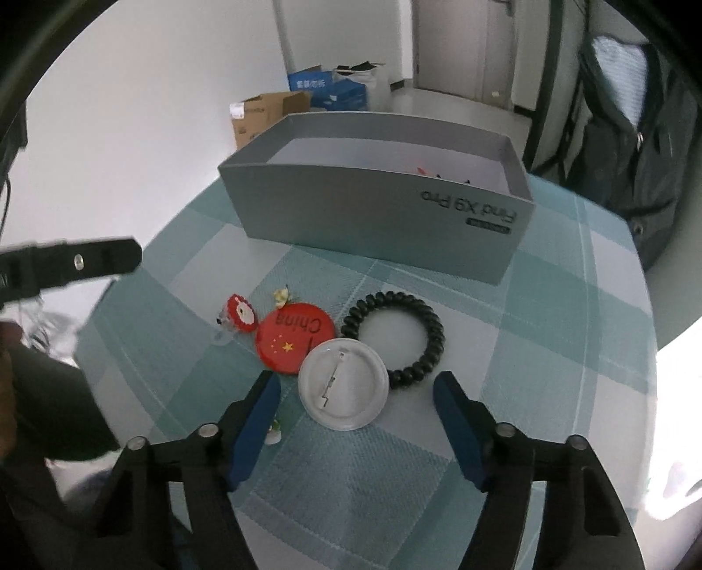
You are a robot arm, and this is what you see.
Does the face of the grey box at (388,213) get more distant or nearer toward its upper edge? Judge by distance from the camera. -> nearer
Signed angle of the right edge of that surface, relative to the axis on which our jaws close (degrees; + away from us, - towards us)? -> -18
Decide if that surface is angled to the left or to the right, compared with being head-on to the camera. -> left
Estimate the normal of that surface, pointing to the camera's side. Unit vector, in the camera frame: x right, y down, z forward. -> [-0.32, 0.77, -0.56]
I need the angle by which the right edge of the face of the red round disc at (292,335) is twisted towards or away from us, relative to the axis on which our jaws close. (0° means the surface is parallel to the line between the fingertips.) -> towards by 1°
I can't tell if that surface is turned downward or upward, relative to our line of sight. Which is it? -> up
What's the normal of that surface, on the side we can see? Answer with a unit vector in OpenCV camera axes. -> [-0.04, -0.63, -0.77]
